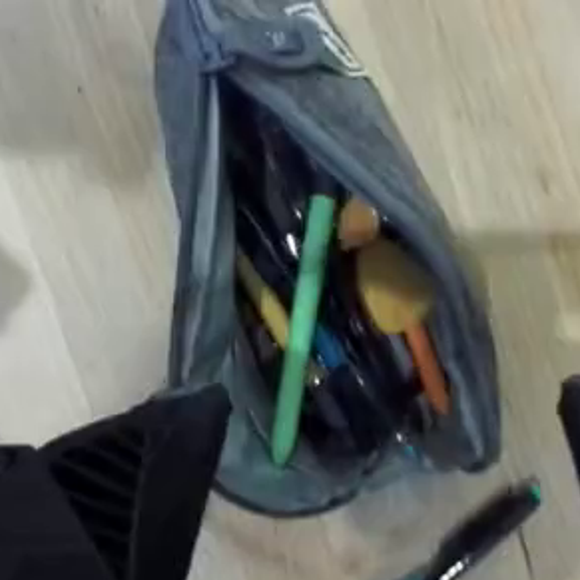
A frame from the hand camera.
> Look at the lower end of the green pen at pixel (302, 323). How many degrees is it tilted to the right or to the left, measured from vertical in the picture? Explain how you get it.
Ends: lower (278, 465); upper (327, 181)
Result: left by 10°
